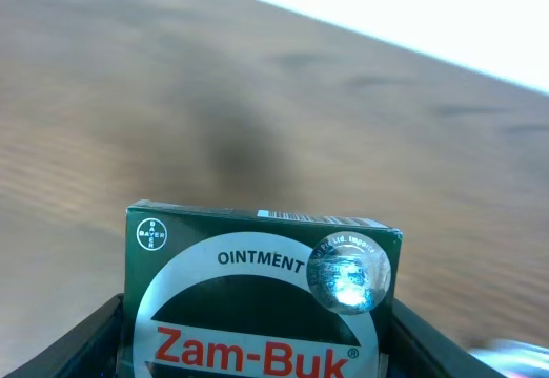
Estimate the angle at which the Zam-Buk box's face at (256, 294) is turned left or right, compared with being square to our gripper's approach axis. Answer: 6° left
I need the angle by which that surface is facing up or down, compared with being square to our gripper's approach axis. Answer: 25° up
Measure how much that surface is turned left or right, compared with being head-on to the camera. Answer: 3° left
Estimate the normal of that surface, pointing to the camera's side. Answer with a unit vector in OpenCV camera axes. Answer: (0.01, 0.01, -1.00)
